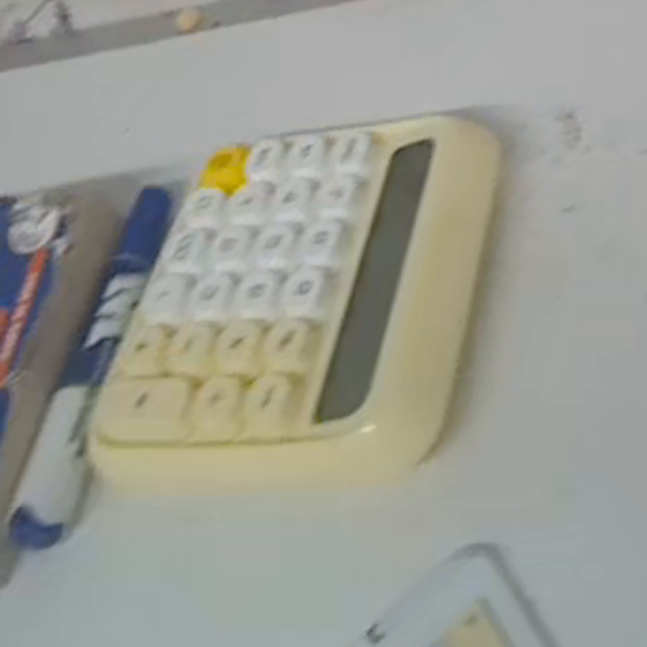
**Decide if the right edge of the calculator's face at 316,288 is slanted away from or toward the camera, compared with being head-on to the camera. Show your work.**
Normal (right, down, forward): [-0.39, -0.55, -0.74]
Result: toward

